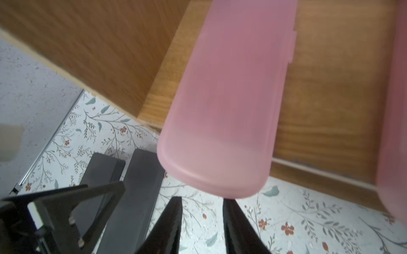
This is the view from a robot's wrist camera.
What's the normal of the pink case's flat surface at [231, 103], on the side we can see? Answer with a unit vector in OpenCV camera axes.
(-0.08, -0.33, -0.94)
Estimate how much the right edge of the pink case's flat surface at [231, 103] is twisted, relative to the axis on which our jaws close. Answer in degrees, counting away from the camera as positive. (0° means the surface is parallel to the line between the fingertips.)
-5
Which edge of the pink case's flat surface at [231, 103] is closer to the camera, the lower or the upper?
the lower edge
